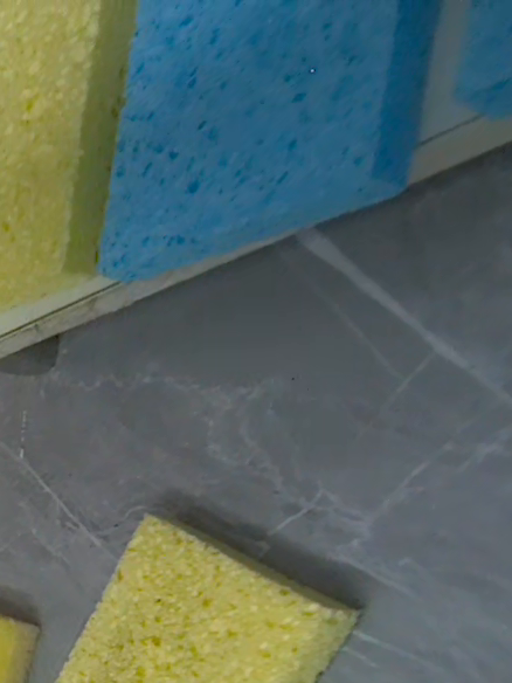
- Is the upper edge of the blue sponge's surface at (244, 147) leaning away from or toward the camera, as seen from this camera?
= away
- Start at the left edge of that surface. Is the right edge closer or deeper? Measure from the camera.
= closer
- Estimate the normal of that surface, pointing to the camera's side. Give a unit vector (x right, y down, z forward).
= (-0.57, -0.22, -0.79)
